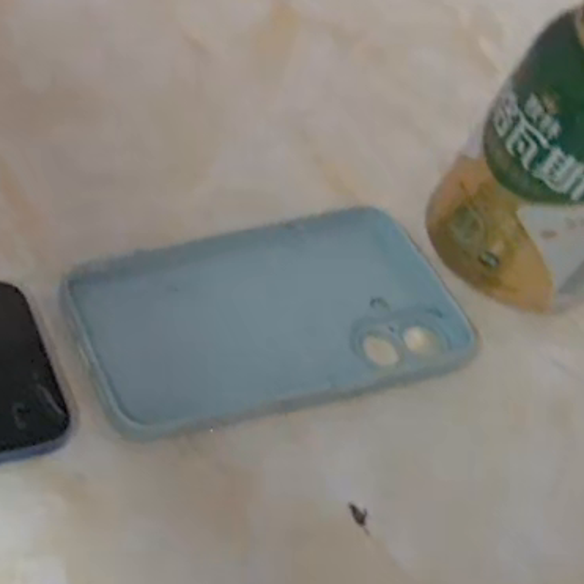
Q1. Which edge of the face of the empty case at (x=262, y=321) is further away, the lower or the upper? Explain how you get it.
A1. Normal (right, down, forward): [0.31, -0.56, -0.77]
Result: Upper.

